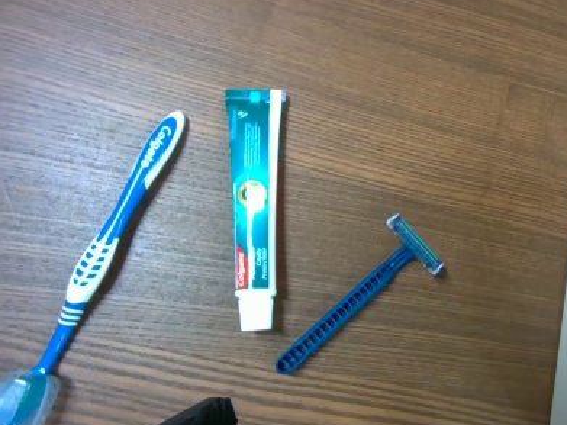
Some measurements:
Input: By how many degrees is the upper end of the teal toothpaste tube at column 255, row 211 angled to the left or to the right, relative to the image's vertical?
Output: 0 deg.
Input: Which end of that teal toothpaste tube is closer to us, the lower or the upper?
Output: Lower.
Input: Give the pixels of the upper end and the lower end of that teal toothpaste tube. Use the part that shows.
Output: column 255, row 87 and column 255, row 330
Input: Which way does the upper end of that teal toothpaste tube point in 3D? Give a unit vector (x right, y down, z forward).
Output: [0.00, -0.96, 0.29]
